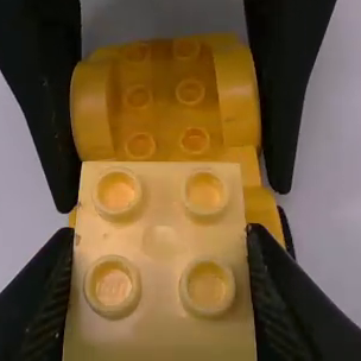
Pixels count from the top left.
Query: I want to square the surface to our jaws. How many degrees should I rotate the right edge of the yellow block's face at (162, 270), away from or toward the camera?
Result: turn it 1 deg away from the camera
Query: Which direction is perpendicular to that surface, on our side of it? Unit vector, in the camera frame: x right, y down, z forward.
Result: x=0.02, y=-0.29, z=-0.96
